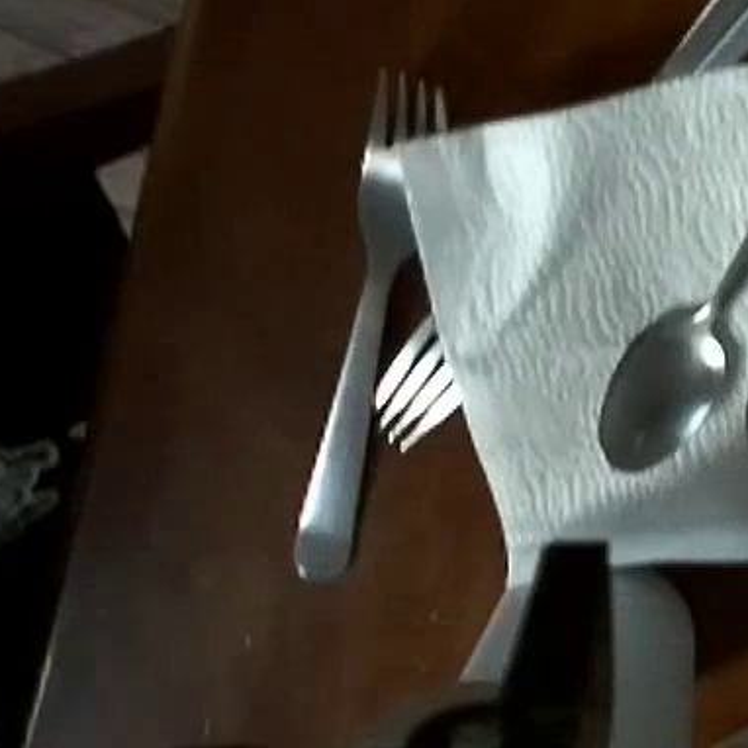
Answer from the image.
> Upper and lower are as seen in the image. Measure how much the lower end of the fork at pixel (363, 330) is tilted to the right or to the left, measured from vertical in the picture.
9 degrees left.
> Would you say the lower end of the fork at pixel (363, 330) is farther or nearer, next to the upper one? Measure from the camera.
Farther.
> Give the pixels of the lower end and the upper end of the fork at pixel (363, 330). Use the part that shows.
(321, 582) and (405, 75)
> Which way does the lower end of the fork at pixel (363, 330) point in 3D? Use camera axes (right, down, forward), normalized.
(-0.15, 0.88, 0.46)
